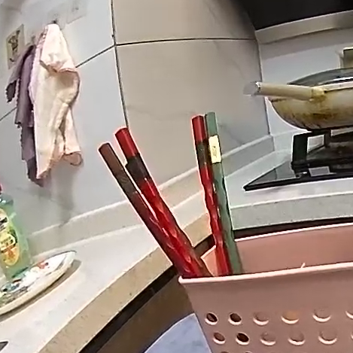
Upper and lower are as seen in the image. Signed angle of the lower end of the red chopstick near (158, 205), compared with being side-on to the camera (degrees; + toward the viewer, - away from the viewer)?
4
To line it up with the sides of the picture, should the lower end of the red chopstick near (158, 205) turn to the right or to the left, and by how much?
turn it left by 30°
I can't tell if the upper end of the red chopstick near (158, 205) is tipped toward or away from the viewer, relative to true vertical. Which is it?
away
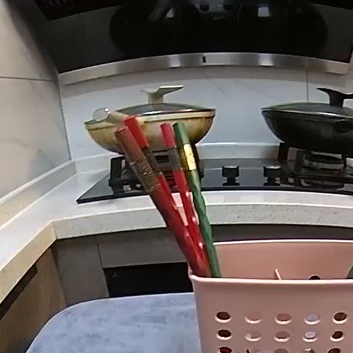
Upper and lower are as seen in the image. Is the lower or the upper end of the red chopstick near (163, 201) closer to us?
upper
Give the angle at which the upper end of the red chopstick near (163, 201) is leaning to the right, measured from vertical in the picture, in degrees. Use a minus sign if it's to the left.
-30
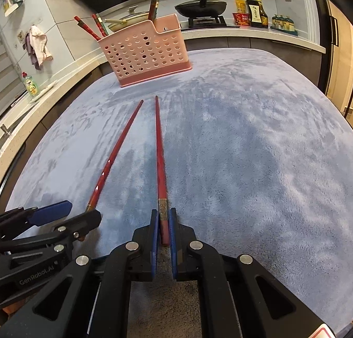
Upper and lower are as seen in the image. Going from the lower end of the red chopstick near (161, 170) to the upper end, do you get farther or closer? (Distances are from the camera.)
farther
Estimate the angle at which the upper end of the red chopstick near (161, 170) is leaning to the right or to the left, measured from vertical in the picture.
left by 3°
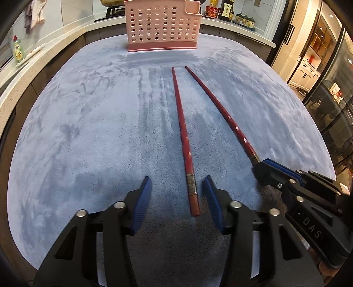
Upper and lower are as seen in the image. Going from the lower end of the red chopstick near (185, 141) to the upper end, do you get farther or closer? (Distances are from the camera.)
farther
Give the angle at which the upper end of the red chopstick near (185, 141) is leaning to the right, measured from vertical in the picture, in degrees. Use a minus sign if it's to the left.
-9
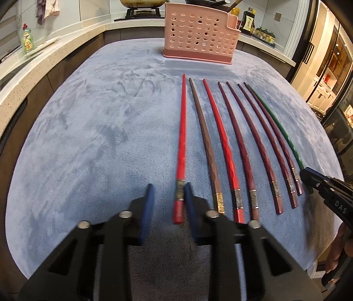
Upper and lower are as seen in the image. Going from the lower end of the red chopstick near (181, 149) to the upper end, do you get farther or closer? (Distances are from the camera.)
farther
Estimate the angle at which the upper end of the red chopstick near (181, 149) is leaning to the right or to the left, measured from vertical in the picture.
right by 3°
